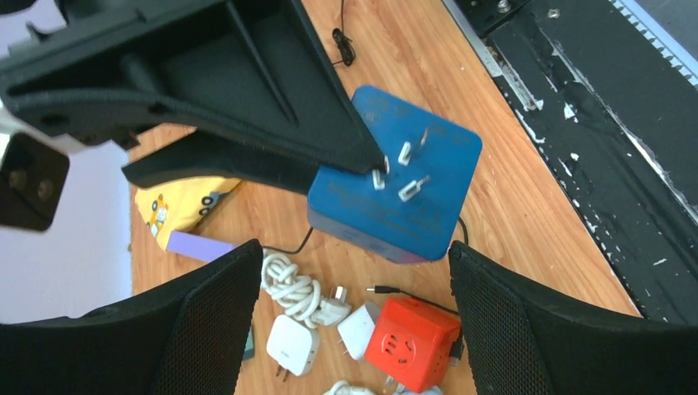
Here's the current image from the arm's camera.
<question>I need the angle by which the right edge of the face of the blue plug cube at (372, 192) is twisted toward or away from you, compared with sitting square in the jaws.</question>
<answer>Away by 4 degrees</answer>
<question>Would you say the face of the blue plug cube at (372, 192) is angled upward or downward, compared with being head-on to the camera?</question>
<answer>Up</answer>
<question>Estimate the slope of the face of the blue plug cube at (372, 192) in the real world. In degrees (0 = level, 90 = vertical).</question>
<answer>37 degrees</answer>
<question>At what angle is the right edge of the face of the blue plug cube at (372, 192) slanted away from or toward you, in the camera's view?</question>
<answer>Away by 7 degrees</answer>
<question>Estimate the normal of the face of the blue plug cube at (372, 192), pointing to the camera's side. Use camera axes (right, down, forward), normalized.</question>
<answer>x=0.05, y=-0.17, z=-0.98</answer>
